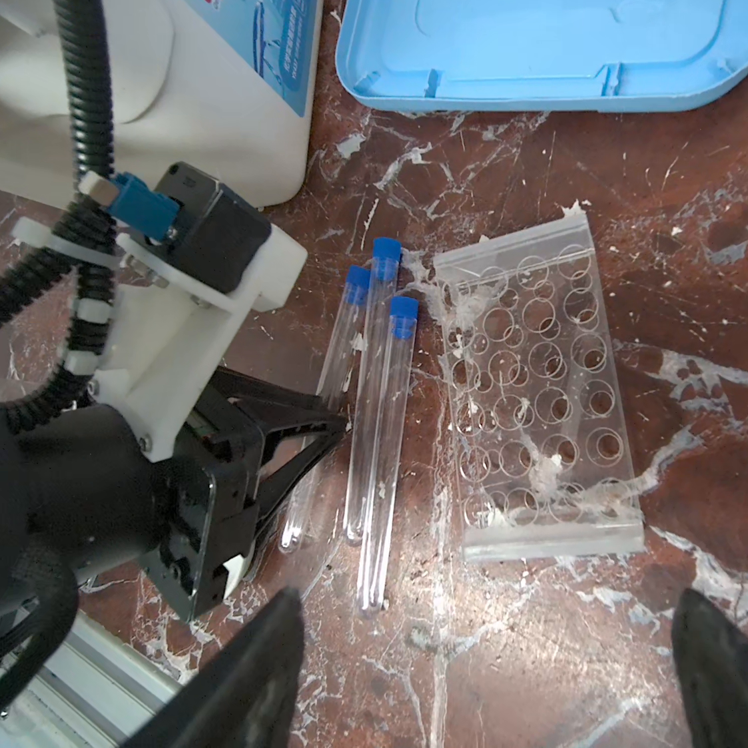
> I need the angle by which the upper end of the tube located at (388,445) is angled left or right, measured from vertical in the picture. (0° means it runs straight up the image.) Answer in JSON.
{"direction": "right", "degrees": 8}
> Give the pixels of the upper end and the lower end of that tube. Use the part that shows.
(407,297) and (365,615)
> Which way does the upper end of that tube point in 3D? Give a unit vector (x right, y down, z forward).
x=0.14, y=-0.99, z=0.04
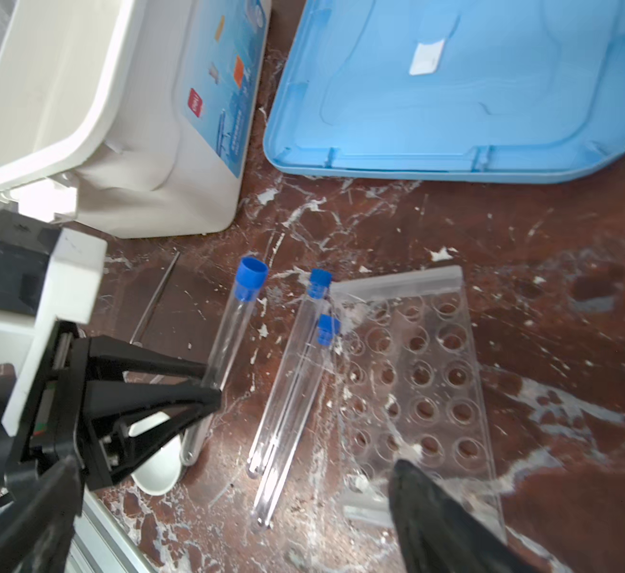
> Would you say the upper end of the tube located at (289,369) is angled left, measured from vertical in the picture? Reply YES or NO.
NO
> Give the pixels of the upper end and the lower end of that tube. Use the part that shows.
(323,270) and (251,477)
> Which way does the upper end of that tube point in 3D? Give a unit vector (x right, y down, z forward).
x=0.34, y=-0.93, z=0.13
